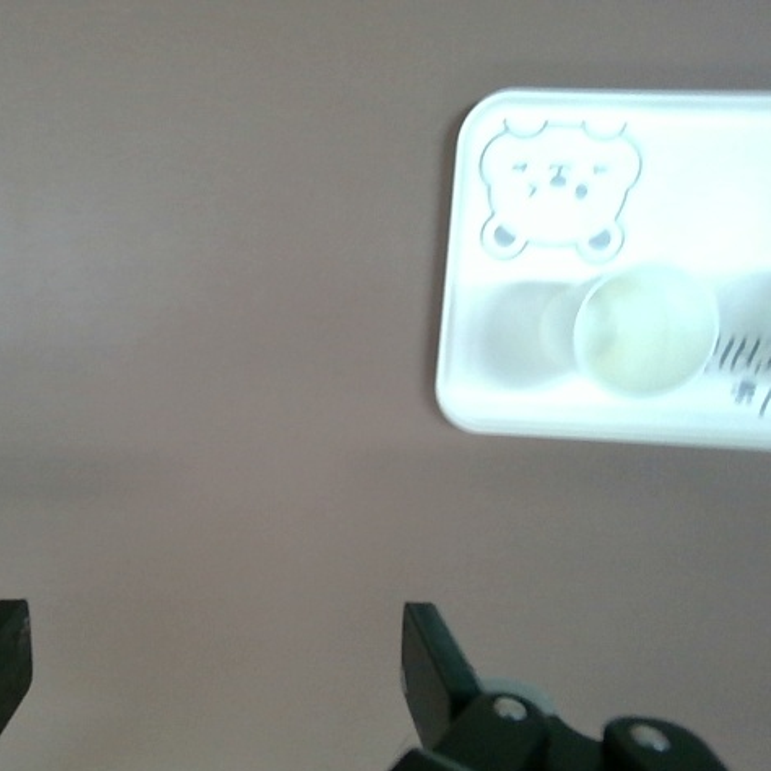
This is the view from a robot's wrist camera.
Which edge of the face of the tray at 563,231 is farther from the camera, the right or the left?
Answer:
right
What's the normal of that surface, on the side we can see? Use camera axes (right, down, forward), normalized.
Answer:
(0.14, 0.13, -0.98)
